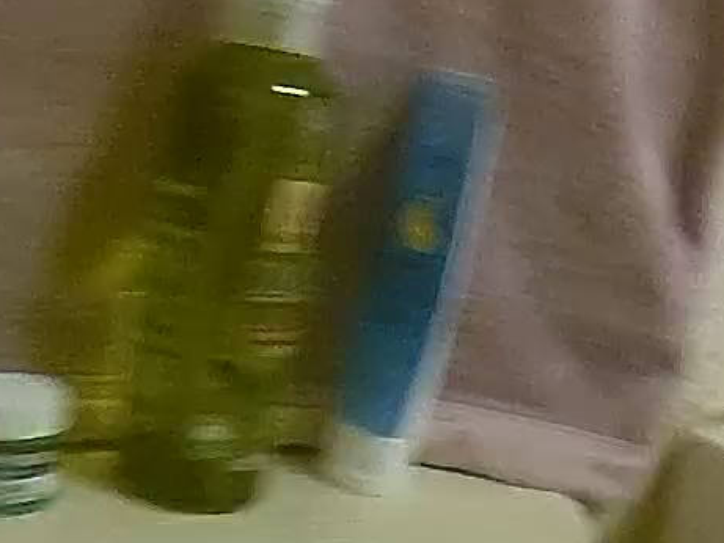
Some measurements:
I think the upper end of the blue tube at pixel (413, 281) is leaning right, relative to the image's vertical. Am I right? Yes
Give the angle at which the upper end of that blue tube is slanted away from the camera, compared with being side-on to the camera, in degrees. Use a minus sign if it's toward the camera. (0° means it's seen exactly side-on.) -4
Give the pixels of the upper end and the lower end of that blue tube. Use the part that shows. (463, 74) and (364, 491)
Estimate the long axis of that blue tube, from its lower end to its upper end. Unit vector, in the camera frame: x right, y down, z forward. [0.21, -0.97, -0.07]
